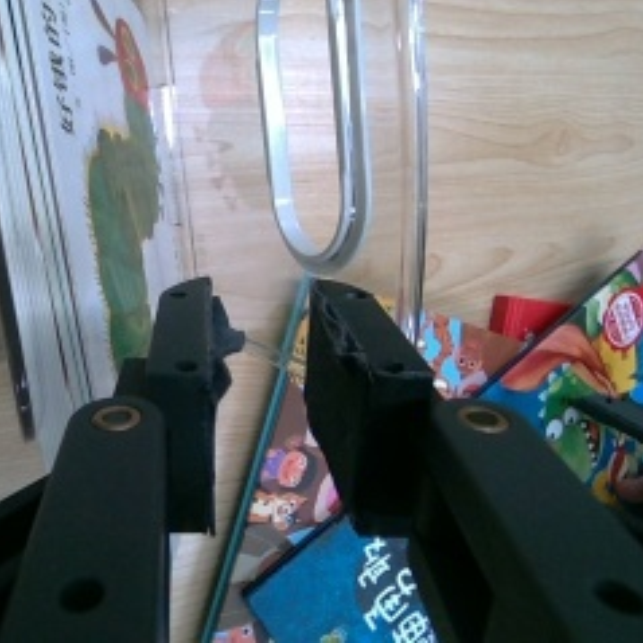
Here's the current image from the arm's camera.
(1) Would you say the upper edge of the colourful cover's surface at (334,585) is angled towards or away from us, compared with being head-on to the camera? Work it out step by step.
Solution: Normal (right, down, forward): x=0.52, y=0.15, z=-0.84
Result: Towards
